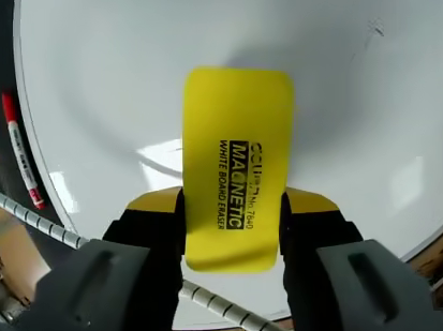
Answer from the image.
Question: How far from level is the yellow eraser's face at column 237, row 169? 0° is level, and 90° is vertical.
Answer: 7 degrees

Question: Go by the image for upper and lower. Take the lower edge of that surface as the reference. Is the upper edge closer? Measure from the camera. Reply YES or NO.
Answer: YES

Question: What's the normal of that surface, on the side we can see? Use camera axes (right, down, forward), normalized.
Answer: [0.00, 0.22, -0.98]

